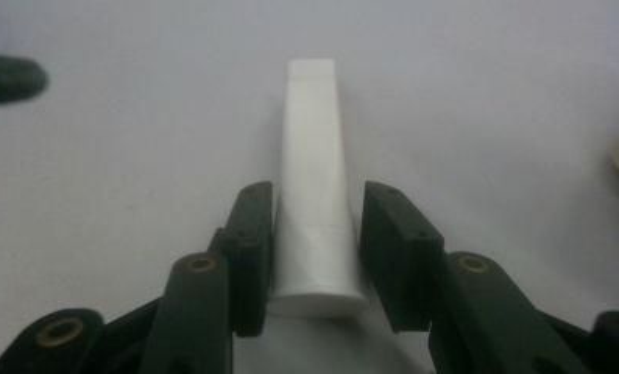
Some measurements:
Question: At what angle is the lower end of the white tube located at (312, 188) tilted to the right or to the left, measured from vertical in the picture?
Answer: right by 1°

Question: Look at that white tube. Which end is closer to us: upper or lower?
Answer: lower

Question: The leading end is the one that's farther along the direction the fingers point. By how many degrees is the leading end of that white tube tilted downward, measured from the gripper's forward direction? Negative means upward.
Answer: -38

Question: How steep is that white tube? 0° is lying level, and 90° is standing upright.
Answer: 4°

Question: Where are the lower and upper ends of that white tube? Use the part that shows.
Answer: (314, 317) and (310, 60)

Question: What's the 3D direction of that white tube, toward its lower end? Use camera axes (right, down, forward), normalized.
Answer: [0.01, 0.83, -0.56]

